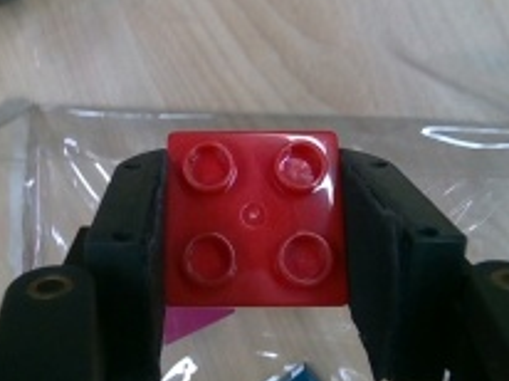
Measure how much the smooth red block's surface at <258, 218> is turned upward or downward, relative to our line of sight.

Up by 5°.

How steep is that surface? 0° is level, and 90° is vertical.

11°.

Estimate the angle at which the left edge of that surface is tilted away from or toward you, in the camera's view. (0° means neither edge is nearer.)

Toward by 3°.

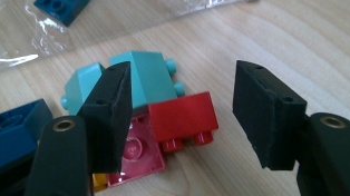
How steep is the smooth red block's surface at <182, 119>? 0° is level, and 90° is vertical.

2°.

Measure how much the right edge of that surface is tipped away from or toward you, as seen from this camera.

Toward by 2°.

